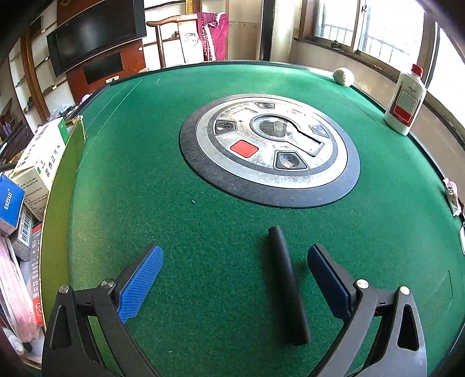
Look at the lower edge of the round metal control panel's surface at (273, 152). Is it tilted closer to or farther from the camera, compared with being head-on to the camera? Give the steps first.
Normal (right, down, forward): x=0.00, y=-0.62, z=-0.79
Result: closer
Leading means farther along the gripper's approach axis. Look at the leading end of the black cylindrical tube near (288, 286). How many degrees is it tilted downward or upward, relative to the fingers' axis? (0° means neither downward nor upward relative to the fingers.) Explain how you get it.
Ends: upper (273, 226); lower (300, 345)
Axis, lower to upper (right, down, forward): x=-0.14, y=-0.78, z=0.61
Fingers: x=-0.01, y=-0.22, z=0.98
Result: 40° up
